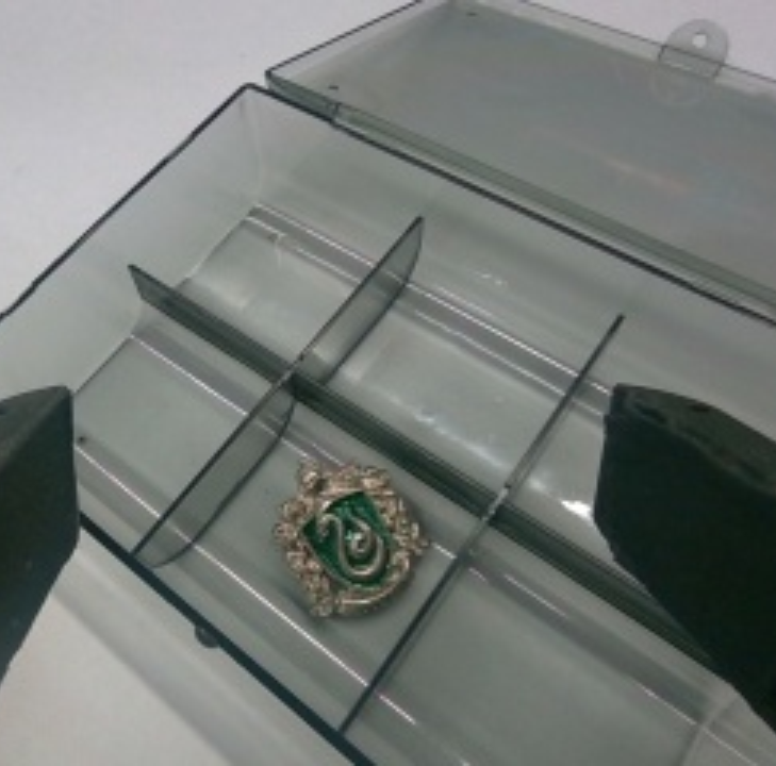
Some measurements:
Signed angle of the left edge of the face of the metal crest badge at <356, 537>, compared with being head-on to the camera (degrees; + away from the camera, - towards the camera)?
-14
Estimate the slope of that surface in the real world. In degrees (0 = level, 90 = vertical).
23°
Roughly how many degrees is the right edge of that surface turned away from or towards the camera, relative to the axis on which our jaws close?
away by 7°
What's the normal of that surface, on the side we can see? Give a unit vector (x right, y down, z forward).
x=0.29, y=-0.18, z=-0.94
